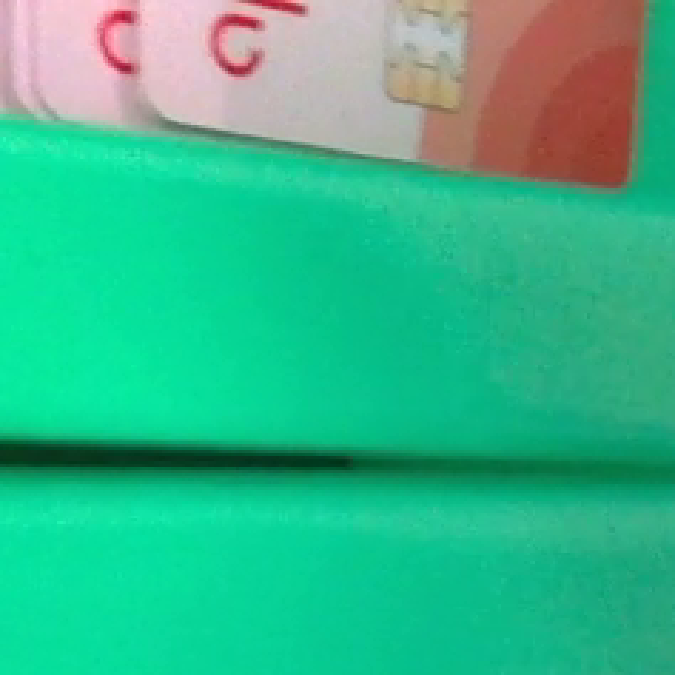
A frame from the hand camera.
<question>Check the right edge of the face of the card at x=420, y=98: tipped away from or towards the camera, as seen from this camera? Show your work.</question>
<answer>Normal (right, down, forward): (0.40, 0.01, -0.91)
Result: away</answer>
